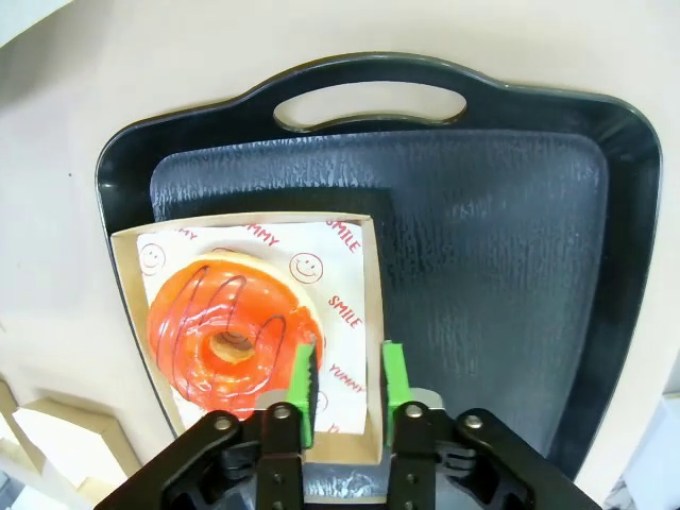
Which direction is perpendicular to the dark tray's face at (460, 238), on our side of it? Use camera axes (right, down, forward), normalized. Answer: [-0.11, 0.34, -0.93]
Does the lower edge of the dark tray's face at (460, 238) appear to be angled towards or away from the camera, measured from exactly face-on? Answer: away
